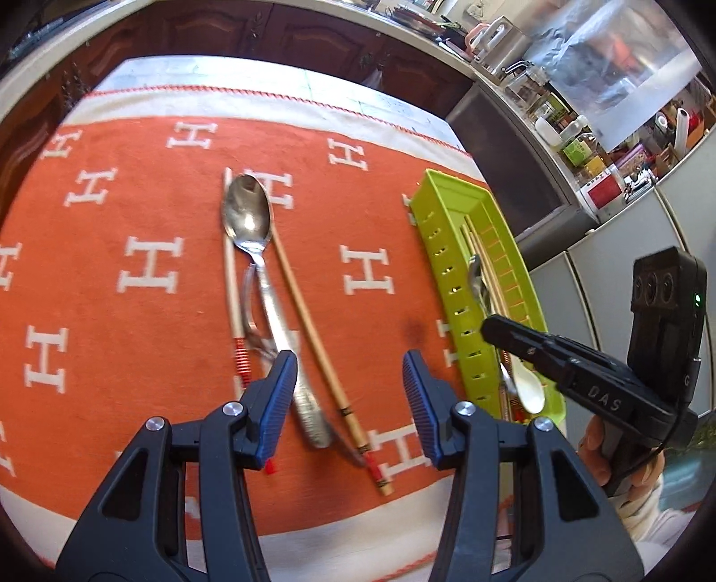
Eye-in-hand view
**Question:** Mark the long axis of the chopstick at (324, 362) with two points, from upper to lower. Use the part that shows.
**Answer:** (270, 224) and (388, 495)

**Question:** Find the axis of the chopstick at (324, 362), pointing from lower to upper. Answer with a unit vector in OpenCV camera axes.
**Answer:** [-0.41, -0.89, 0.20]

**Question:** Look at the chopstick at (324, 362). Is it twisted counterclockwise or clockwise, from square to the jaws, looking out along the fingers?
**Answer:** CCW.

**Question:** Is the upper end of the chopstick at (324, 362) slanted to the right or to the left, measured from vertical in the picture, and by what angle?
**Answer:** 24 degrees left.

